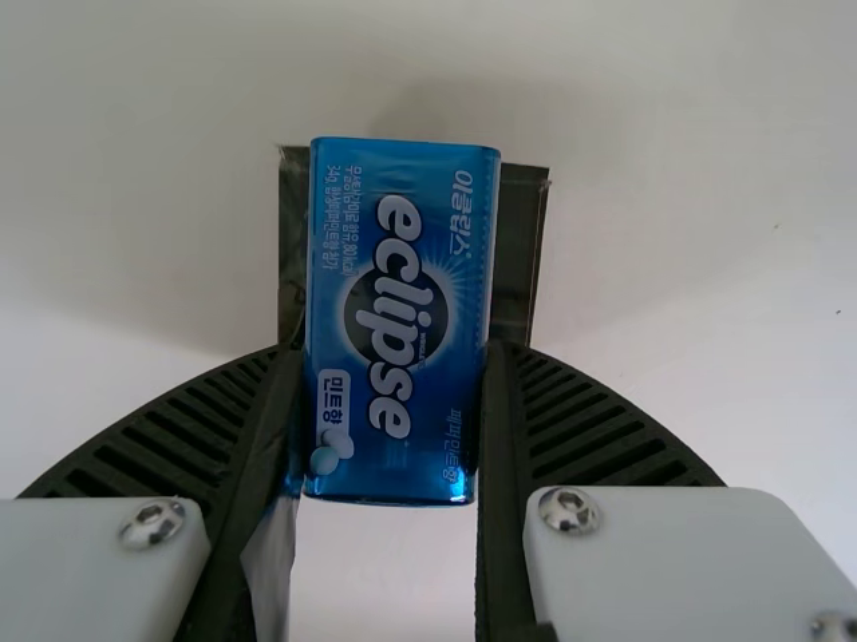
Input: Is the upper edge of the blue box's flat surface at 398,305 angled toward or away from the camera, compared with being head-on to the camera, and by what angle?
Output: toward by 5 deg
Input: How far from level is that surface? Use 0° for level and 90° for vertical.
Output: 9 deg
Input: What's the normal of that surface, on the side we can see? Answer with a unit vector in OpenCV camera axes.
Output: x=0.02, y=0.12, z=-0.99
